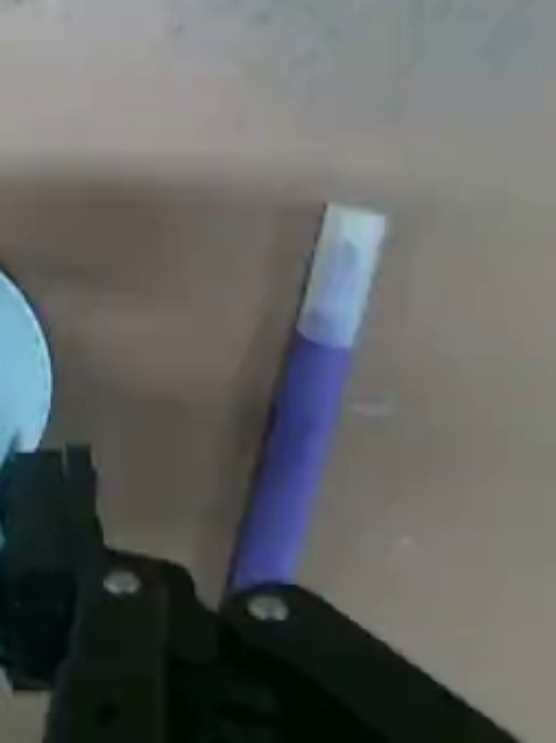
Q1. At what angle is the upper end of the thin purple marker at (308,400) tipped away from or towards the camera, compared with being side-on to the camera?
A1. 16° towards

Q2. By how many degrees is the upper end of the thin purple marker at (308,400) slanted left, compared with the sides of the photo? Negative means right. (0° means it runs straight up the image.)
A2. -15

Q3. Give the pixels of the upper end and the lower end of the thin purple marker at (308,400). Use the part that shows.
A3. (360,208) and (253,600)

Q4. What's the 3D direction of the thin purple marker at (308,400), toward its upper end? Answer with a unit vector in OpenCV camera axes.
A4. [0.26, -0.93, -0.24]

